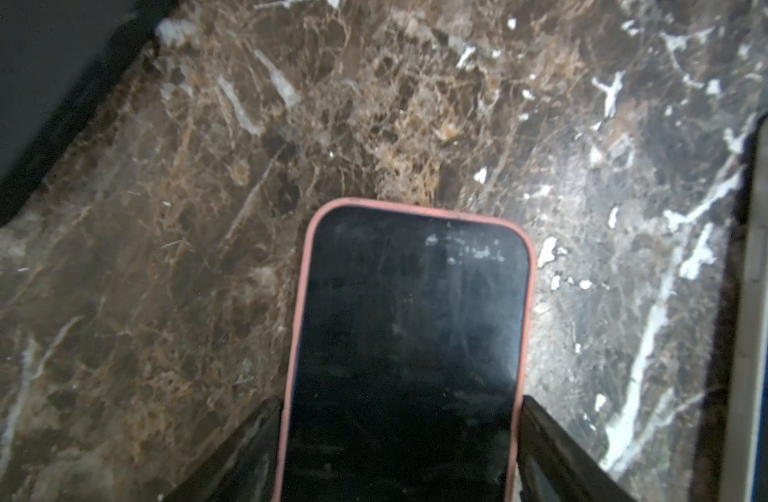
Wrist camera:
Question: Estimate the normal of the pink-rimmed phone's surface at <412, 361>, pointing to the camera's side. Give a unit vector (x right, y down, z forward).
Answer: x=-0.05, y=0.00, z=-1.00

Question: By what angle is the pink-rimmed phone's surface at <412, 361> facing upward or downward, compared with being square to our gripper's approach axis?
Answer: 27° up

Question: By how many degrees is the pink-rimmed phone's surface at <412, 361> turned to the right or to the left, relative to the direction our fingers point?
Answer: 1° left

